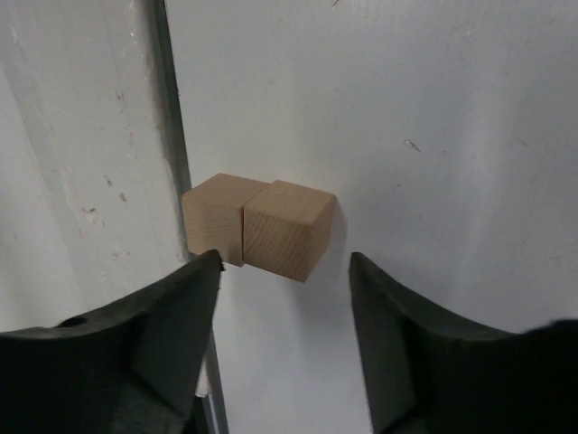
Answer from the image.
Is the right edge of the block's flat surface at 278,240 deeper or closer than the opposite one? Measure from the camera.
closer
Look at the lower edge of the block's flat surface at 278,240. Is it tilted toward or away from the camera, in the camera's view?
away
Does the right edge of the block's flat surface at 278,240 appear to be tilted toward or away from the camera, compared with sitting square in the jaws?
toward
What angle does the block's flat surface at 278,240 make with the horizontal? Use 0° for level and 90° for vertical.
4 degrees
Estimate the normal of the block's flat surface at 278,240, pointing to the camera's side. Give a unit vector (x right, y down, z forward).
(-0.44, 0.41, -0.80)
